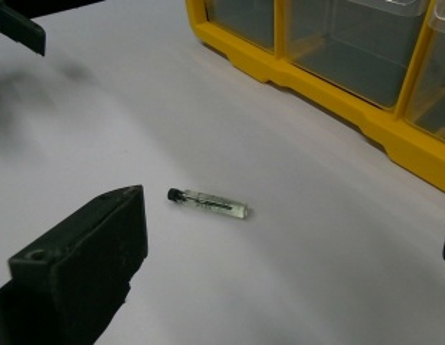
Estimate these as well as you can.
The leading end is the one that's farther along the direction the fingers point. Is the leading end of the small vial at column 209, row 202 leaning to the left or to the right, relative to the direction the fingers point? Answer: to the left
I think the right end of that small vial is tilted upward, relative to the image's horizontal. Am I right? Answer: no
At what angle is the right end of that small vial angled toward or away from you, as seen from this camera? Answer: toward me by 20°
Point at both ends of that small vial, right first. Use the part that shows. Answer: column 248, row 212 and column 168, row 192
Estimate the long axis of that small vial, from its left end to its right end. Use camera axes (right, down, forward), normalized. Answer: (0.92, 0.21, -0.33)
